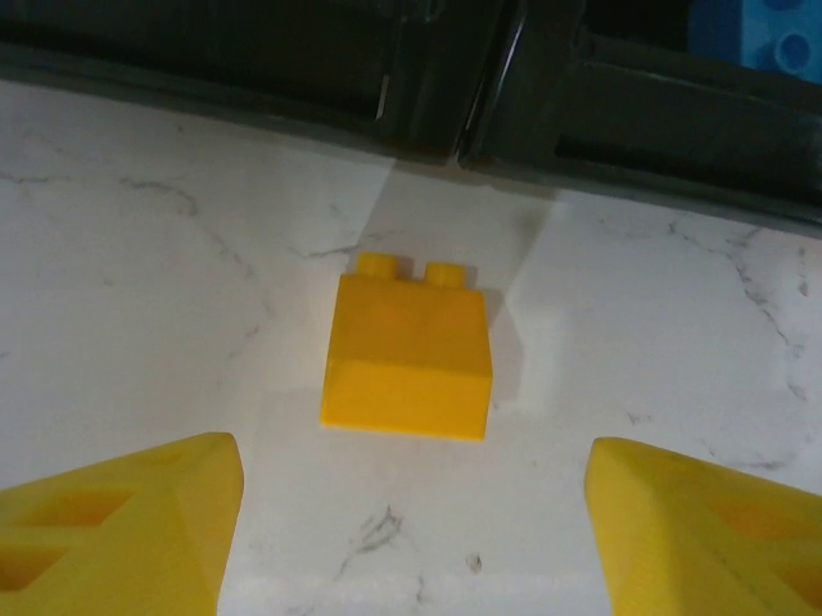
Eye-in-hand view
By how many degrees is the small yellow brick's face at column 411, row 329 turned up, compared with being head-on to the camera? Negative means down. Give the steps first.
Normal (right, down, forward): (0.16, -0.66, -0.73)
Result: 40
